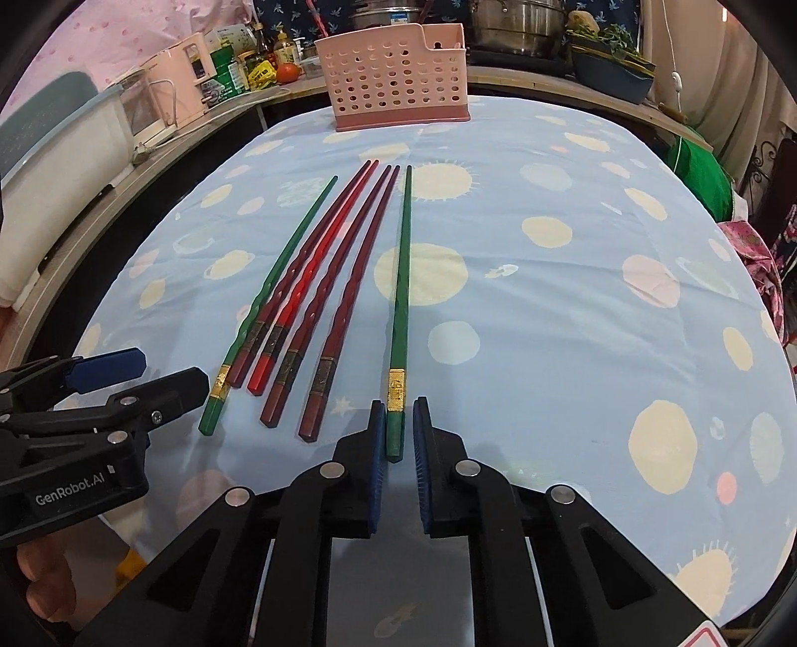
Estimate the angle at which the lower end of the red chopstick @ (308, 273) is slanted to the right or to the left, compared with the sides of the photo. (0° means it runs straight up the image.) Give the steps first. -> Ends: lower (252, 393); upper (377, 160)
Result: 28 deg left
